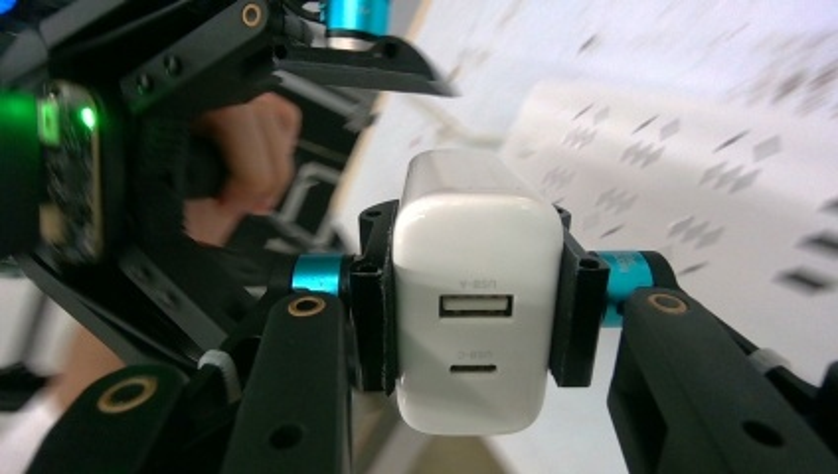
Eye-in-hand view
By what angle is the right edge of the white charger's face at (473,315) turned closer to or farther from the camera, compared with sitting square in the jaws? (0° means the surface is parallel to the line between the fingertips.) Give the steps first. Normal (right, down, forward): [-0.04, 0.28, -0.96]
Line between the fingertips: [1.00, 0.01, 0.01]
Result: 2 degrees closer
